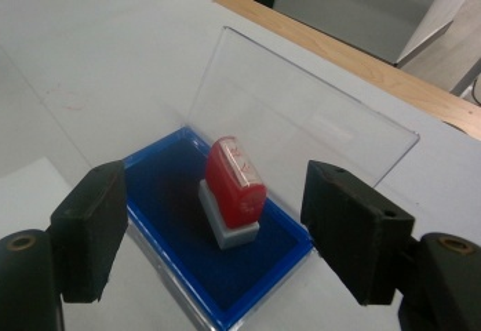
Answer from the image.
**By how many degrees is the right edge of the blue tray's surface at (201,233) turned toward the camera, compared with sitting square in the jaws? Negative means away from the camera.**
-2

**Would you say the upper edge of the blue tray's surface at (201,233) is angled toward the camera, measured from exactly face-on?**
No

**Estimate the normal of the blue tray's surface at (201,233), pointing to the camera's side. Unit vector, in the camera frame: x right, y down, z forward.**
[0.17, -0.64, -0.75]

